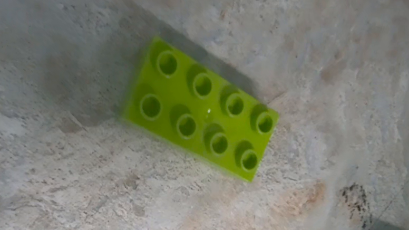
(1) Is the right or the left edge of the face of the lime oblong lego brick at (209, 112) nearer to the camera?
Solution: left
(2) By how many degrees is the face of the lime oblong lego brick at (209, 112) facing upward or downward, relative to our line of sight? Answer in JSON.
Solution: {"direction": "up", "degrees": 2}
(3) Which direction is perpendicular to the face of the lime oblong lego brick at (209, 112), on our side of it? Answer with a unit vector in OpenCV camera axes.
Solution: [0.40, -0.03, -0.92]
